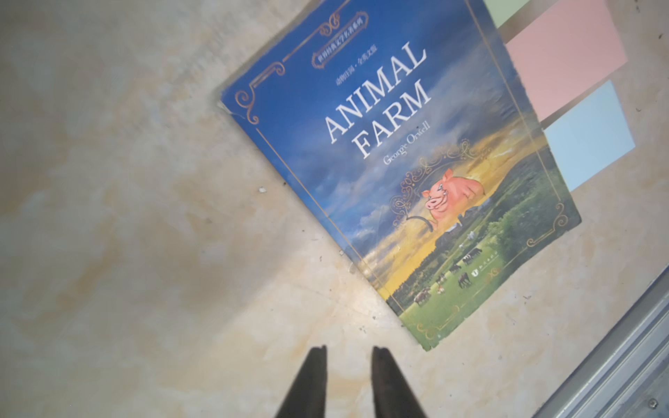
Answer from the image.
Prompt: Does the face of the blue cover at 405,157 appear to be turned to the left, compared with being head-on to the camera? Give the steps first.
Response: Normal (right, down, forward): x=0.16, y=0.22, z=-0.96
Result: no

